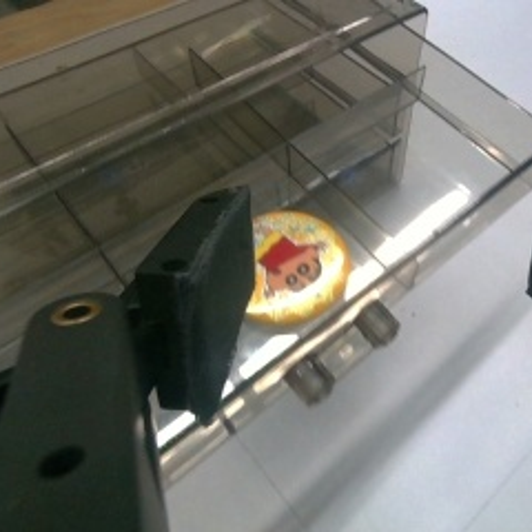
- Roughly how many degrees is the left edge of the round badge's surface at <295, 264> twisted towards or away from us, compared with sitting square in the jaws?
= Towards by 4°.
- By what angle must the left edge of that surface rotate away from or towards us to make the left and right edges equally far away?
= Turn it towards us by 3°.
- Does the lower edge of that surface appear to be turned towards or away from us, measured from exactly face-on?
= Towards.
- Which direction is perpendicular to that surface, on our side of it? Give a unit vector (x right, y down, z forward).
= [-0.10, -0.54, -0.83]
